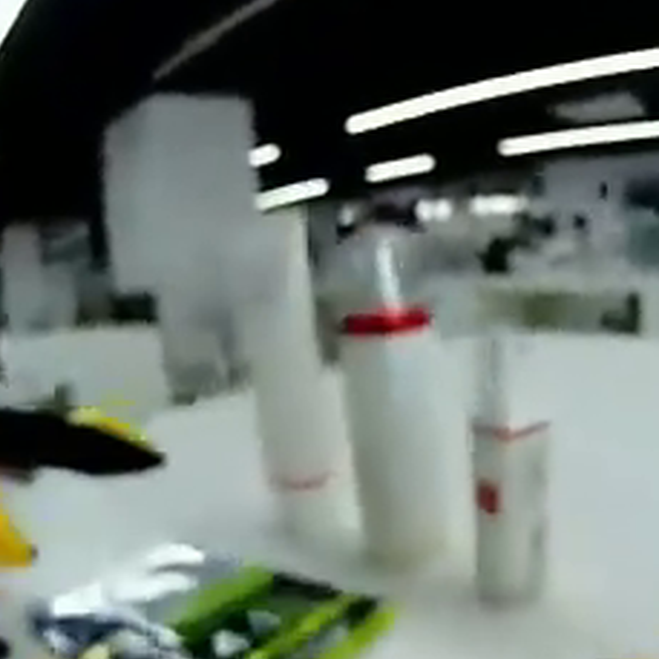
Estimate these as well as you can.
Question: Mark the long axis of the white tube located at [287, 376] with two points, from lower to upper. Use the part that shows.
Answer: [317, 537] and [261, 215]

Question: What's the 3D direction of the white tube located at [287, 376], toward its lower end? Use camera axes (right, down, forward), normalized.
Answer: (0.16, 0.98, 0.07)

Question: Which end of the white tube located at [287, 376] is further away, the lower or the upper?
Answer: the lower end

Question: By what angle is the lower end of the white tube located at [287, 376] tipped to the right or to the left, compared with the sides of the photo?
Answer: to the right by 10°

